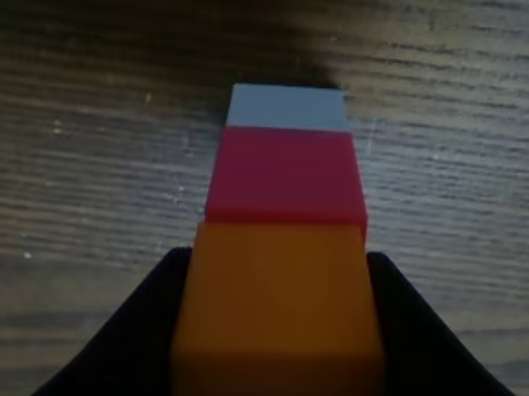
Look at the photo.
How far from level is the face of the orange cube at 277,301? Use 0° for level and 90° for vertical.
85°.
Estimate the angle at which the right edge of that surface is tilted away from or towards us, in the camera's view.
1° away.
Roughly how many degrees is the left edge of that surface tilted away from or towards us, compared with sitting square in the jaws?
1° towards.
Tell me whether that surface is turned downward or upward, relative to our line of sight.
Up.
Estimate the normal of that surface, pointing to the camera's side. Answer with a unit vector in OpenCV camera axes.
x=0.00, y=-0.77, z=-0.63
